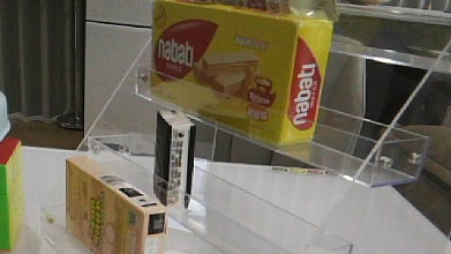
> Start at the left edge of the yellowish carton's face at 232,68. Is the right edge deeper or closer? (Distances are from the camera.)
closer
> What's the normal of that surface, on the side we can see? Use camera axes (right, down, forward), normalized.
x=-0.76, y=0.08, z=-0.64
